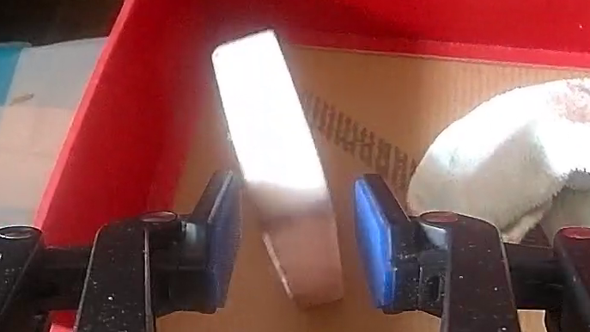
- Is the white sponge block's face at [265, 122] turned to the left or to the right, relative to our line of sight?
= left
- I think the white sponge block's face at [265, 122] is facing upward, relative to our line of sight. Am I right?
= yep
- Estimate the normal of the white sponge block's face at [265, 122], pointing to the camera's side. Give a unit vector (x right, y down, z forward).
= [-0.12, -0.46, -0.88]
